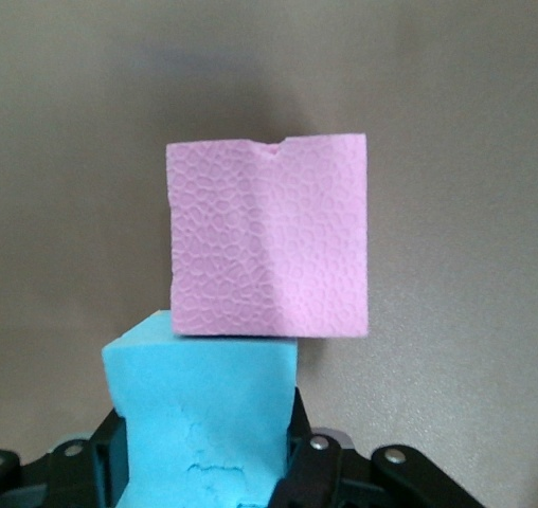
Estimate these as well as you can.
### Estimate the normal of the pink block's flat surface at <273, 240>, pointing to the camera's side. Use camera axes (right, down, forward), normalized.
[-0.02, 0.03, -1.00]

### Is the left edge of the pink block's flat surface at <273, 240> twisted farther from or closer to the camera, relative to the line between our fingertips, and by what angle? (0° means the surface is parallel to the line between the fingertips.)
6° farther

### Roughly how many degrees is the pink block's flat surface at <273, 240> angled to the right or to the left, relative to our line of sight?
1° left

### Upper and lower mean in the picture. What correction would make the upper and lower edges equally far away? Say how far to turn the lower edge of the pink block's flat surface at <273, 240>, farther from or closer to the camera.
0°

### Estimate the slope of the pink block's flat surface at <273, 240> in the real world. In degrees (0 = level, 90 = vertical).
2°

